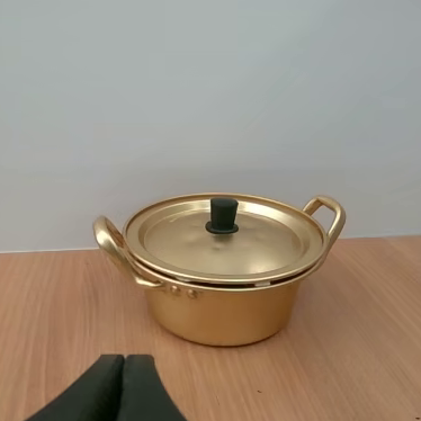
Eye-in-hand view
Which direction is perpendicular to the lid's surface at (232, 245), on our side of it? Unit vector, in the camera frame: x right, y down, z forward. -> x=0.01, y=-0.92, z=-0.38
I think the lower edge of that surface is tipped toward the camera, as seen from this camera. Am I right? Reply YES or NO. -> YES
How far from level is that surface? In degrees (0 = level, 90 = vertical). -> 2°.
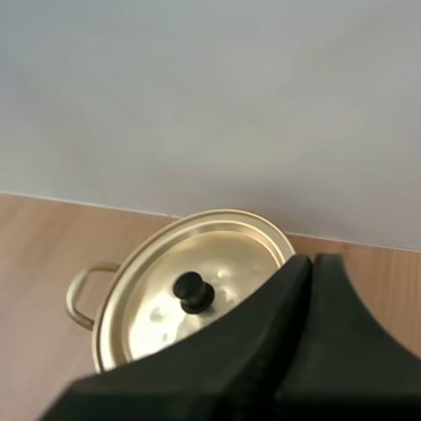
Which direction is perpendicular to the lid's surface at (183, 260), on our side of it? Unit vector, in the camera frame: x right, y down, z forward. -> x=-0.41, y=-0.49, z=-0.77
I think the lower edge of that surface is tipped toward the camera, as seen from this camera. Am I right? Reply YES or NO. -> YES
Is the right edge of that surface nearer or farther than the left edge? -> Nearer.
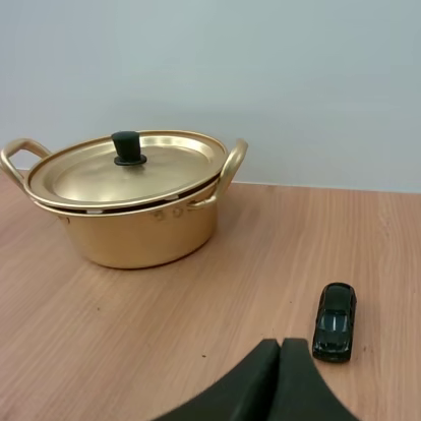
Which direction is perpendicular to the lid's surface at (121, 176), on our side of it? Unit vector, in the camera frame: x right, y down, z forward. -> x=-0.14, y=-0.86, z=-0.49
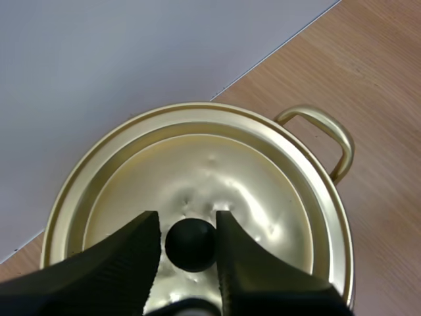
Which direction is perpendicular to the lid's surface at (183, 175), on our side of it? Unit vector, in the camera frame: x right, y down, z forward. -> x=0.02, y=-0.13, z=-0.99
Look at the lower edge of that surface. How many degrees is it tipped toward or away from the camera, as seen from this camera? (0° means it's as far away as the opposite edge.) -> Toward by 3°.
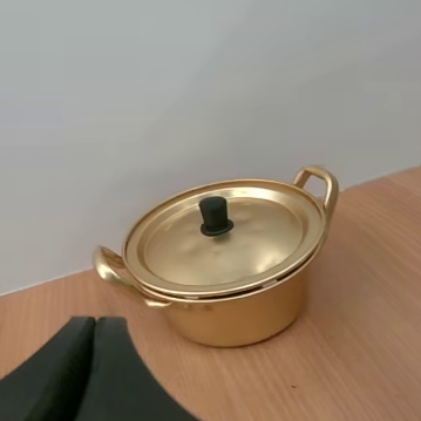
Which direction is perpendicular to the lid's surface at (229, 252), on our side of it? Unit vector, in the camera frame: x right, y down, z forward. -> x=-0.22, y=-0.84, z=-0.49
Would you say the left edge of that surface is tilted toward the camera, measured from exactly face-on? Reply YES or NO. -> NO
